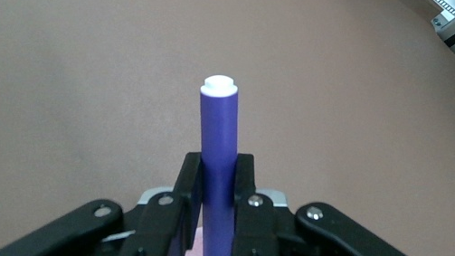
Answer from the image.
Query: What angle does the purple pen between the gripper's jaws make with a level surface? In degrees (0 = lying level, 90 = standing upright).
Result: 42°
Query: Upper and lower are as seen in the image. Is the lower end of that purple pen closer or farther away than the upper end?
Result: Farther away
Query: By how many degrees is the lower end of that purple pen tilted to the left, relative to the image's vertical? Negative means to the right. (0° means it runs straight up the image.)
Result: 0
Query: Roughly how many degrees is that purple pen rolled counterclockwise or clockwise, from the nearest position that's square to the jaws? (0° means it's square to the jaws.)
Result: CW by 2°
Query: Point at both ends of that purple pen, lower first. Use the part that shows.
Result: 219,255 and 219,75
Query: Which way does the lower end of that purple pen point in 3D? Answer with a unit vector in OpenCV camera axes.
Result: [0.00, 0.89, 0.45]
